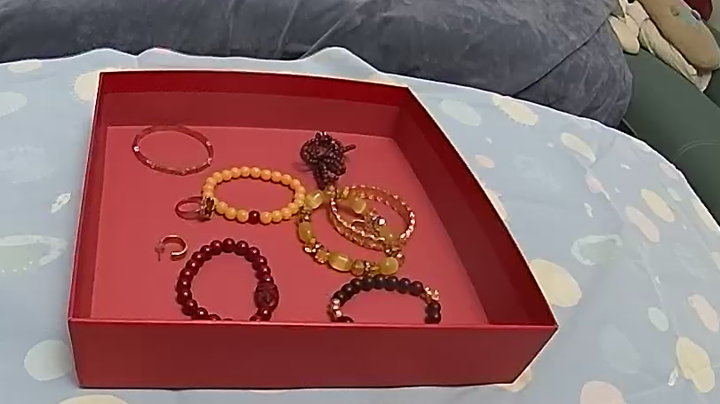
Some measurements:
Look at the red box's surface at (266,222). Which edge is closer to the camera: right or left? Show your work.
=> Normal (right, down, forward): x=0.26, y=-0.78, z=-0.57
Result: Left
